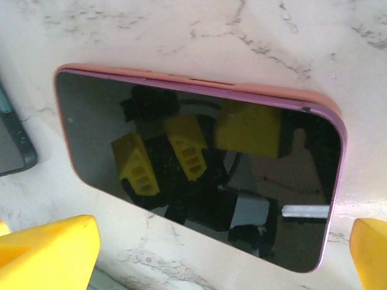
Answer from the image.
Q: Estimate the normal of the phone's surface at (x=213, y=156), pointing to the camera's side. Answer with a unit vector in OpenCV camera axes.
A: (-0.53, 0.41, -0.74)
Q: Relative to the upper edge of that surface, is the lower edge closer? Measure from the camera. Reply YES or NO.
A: NO
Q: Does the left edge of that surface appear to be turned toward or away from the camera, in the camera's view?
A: Away.
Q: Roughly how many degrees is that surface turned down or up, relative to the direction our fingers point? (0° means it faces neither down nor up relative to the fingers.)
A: 1° up.
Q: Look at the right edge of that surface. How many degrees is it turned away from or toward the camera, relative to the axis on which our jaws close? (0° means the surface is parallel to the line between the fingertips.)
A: 26° toward.
